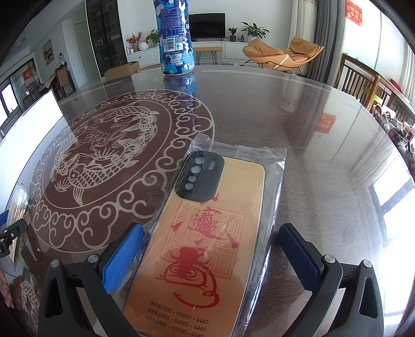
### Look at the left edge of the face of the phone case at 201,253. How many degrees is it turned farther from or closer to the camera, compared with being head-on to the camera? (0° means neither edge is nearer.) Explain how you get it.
Normal (right, down, forward): [-0.02, -0.64, -0.77]
Result: 3° farther

